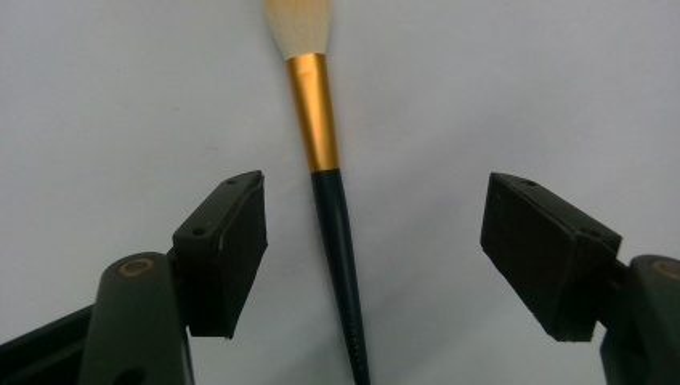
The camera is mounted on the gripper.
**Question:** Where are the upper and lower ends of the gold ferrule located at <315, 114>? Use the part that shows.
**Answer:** <304, 54> and <326, 170>

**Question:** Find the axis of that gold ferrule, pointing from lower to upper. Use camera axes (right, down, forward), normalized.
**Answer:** x=-0.18, y=-0.98, z=-0.08

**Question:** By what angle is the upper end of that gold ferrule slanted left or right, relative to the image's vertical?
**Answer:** 11° left

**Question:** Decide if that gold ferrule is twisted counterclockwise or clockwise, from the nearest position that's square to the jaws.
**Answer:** Counterclockwise

